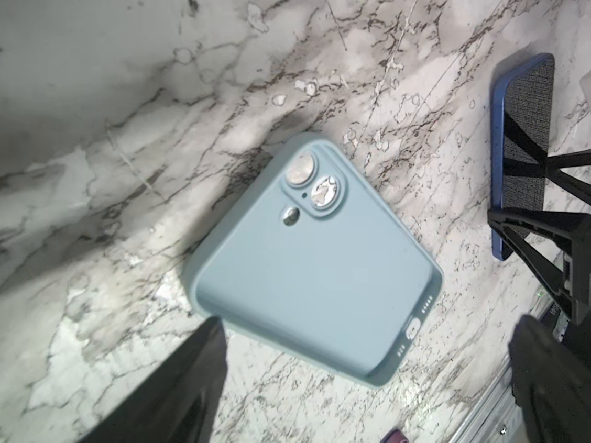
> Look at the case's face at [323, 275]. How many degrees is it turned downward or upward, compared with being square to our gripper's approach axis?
Upward by 10°.
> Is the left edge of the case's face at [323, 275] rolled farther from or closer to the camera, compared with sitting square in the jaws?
Closer to the camera.
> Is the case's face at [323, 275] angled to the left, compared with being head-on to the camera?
No.
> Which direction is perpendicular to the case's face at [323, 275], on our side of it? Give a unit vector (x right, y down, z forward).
[0.50, 0.39, -0.78]
